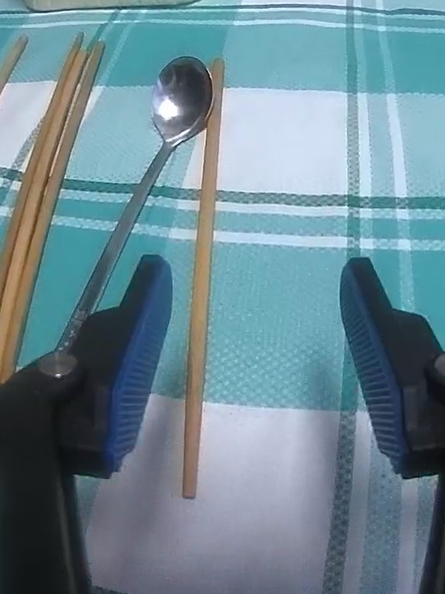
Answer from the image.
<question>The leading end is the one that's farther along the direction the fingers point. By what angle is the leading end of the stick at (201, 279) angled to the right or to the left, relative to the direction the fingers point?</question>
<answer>0°</answer>
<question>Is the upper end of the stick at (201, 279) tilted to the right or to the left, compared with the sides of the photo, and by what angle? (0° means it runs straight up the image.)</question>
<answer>4° right</answer>
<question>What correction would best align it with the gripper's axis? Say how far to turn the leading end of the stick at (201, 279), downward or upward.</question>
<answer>Turn it 28° down</answer>
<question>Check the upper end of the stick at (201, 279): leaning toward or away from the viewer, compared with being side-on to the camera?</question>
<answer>Away</answer>
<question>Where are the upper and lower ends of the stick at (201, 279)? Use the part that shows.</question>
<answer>(220, 57) and (188, 498)</answer>
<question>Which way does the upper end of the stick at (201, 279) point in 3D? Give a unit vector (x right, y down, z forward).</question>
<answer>x=0.04, y=-0.88, z=0.48</answer>
